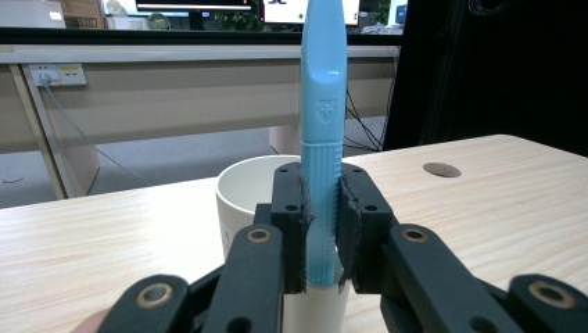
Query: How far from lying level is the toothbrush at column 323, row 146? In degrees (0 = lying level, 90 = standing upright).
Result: 83°
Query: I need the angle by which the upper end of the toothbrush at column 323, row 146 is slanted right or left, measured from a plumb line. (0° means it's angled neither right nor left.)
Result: Left by 2°
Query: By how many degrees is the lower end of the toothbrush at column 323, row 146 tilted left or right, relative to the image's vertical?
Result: Left by 1°
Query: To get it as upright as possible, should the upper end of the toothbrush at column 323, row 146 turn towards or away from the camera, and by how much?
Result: Turn it towards the camera by 7°
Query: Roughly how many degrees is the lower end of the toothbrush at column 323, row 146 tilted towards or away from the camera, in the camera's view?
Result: Away by 17°
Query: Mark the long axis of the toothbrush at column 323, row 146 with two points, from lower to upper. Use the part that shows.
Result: column 321, row 285 and column 324, row 0
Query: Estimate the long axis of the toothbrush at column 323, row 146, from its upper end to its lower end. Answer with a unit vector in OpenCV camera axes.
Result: [0.02, 0.95, 0.31]
